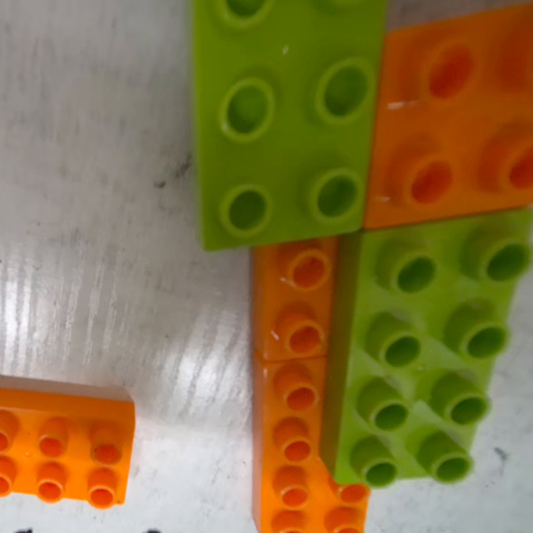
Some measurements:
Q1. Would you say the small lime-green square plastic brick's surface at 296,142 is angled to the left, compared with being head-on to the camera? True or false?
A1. false

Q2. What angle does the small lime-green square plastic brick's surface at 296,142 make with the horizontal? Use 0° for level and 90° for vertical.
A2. 2 deg

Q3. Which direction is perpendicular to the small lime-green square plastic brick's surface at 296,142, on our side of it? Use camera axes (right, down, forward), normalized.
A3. x=0.39, y=0.25, z=-0.88

